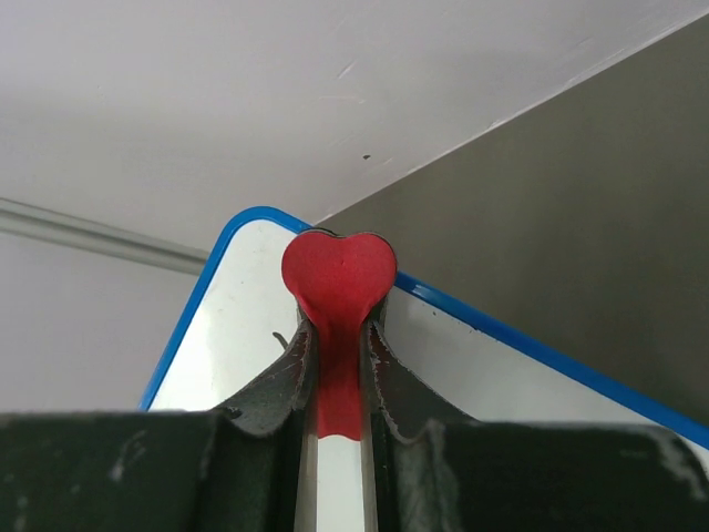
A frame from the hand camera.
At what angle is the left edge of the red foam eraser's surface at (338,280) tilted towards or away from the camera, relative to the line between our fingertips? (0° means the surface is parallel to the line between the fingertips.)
4° towards

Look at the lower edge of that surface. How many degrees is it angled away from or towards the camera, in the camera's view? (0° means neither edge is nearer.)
5° away

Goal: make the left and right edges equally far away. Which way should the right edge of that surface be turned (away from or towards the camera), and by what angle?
Turn it 3° towards the camera

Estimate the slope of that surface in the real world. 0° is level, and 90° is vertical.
64°

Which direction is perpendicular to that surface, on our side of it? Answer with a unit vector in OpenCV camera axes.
(0.09, 0.04, -0.99)

